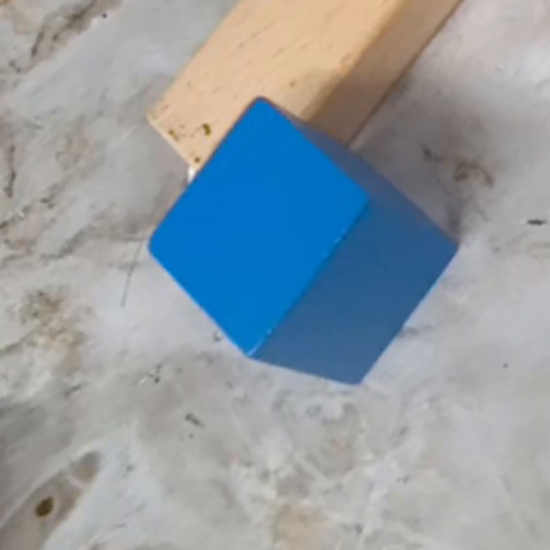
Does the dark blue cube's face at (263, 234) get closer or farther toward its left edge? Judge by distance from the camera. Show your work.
Normal (right, down, forward): (-0.55, -0.21, -0.81)
Result: farther
